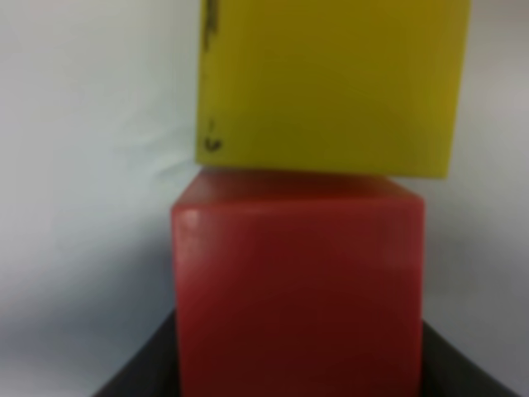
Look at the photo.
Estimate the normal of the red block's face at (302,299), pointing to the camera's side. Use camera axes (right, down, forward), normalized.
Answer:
x=0.06, y=0.19, z=-0.98
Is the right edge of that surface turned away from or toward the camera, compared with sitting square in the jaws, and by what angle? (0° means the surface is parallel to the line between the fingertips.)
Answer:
away from the camera by 2 degrees
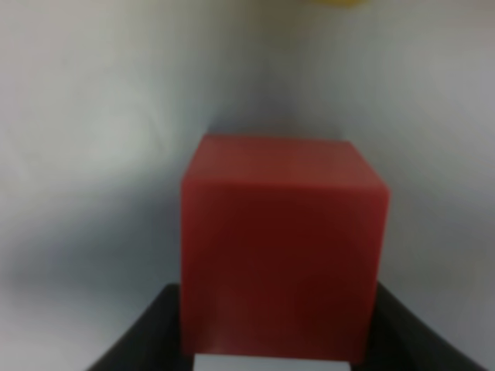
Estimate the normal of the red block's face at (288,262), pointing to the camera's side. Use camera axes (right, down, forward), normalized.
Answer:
x=0.00, y=0.30, z=-0.95
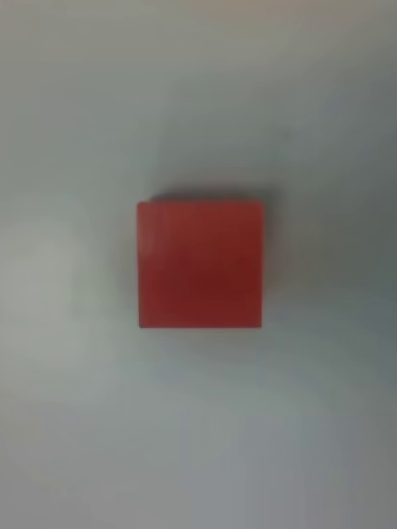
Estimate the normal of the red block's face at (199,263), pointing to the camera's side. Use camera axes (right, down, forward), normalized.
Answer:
x=-0.02, y=0.10, z=-0.99
